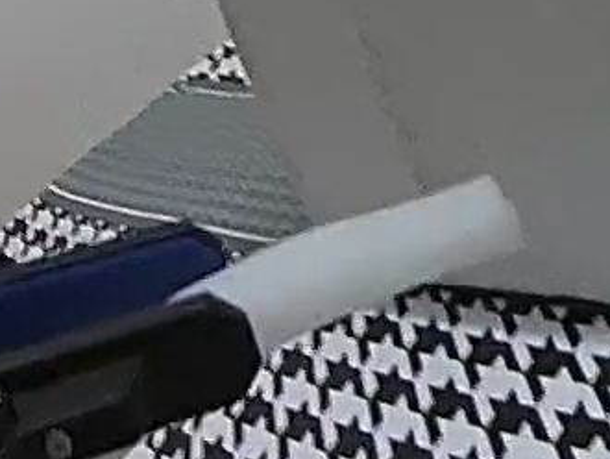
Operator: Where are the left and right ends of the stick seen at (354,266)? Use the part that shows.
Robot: (195,320) and (516,210)
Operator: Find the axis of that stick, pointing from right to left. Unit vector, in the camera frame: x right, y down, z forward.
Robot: (-0.94, 0.31, 0.11)
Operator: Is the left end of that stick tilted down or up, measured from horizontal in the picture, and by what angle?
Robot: down by 19 degrees
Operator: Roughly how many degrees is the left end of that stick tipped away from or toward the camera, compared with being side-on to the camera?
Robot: away by 5 degrees
